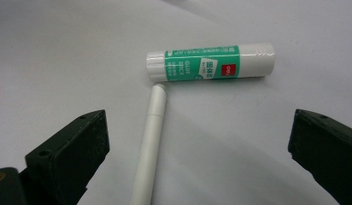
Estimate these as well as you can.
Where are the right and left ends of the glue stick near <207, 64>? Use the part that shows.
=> <274, 59> and <147, 68>
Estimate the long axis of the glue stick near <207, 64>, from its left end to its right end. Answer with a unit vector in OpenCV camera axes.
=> x=0.99, y=-0.05, z=-0.12
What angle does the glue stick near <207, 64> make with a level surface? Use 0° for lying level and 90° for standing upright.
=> 0°
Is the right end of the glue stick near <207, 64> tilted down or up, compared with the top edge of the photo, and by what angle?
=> 4° up
